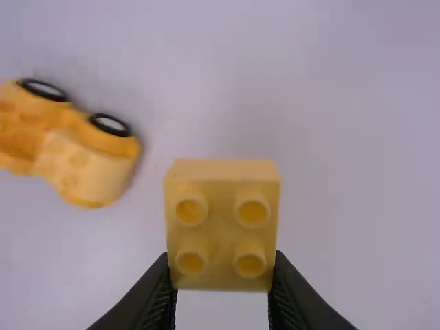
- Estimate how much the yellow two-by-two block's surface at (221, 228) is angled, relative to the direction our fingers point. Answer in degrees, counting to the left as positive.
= 0
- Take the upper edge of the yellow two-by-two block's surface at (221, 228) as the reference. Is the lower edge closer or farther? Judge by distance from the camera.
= farther
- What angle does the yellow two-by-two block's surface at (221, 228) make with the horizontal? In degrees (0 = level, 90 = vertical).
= 4 degrees
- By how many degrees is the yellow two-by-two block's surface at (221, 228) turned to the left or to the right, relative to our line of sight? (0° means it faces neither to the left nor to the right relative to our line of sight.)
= 0 degrees
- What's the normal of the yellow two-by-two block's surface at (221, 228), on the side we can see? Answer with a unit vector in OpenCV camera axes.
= (-0.01, 0.26, -0.96)
